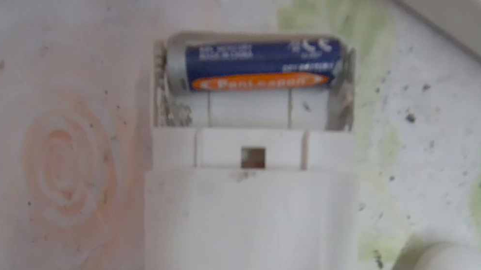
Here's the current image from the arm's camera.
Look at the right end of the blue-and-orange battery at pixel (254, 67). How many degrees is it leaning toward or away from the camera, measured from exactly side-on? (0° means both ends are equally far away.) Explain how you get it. Ends: right (344, 67); left (165, 68)
Axis, left to right (right, down, forward): (1.00, -0.01, -0.06)
Result: 1 deg toward
